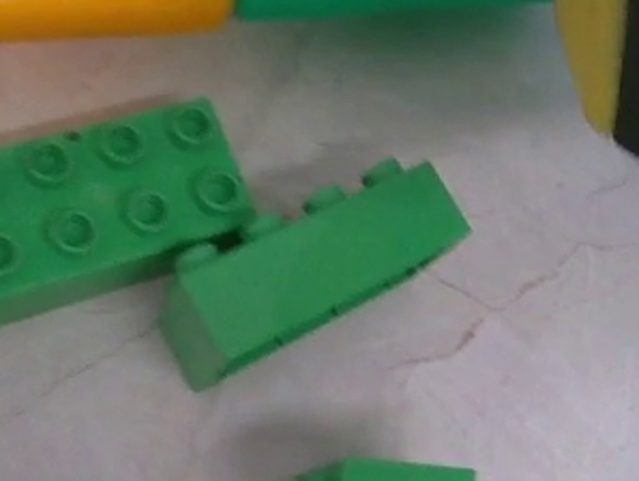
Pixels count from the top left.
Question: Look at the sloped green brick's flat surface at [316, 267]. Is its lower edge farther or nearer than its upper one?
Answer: Nearer

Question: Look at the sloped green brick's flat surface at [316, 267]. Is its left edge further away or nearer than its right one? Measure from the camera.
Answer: Nearer

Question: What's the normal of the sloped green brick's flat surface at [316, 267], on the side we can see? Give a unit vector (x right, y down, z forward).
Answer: (0.33, -0.34, -0.88)

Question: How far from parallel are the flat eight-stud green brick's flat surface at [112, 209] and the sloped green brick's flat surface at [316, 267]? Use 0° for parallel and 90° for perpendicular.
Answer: 3 deg

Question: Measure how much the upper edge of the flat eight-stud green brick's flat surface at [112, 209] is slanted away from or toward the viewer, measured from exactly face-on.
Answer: 25 deg away from the viewer

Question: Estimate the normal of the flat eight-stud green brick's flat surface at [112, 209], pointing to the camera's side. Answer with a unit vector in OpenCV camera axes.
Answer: (0.32, -0.38, -0.87)

